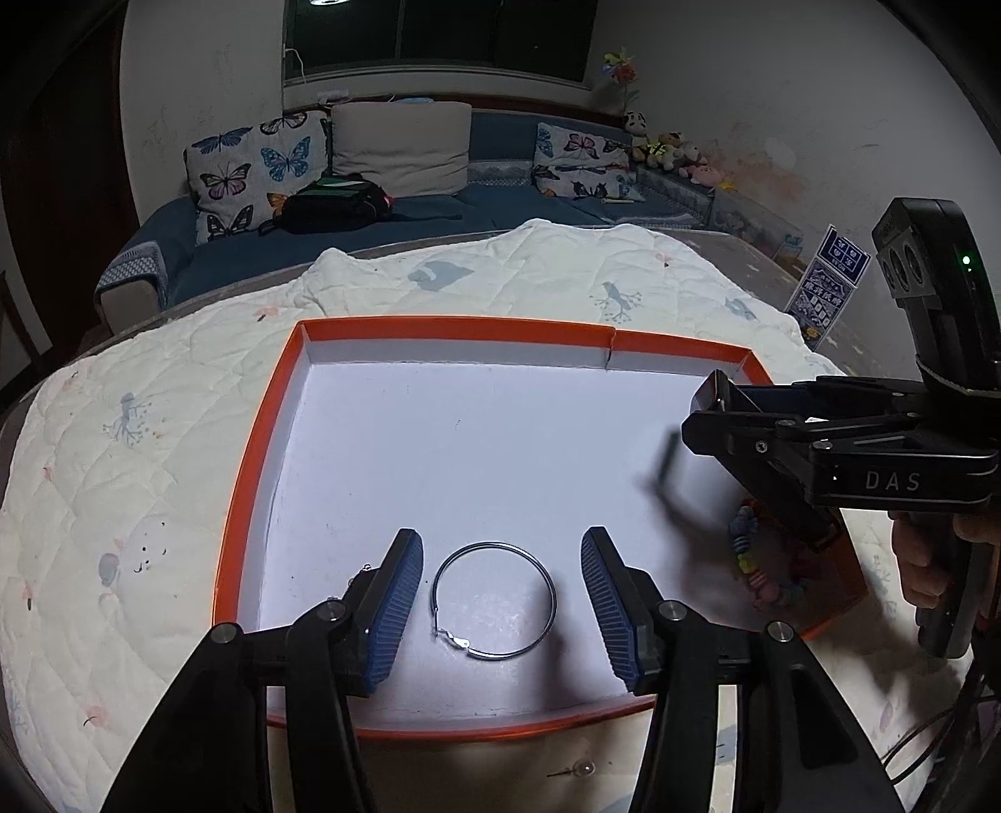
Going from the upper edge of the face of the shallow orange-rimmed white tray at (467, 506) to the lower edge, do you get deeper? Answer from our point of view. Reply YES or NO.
NO
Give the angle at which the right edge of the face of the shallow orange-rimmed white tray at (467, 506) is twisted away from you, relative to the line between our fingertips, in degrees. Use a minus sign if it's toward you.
7
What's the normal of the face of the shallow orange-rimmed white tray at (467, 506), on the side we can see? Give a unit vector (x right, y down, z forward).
(0.13, -0.66, -0.74)
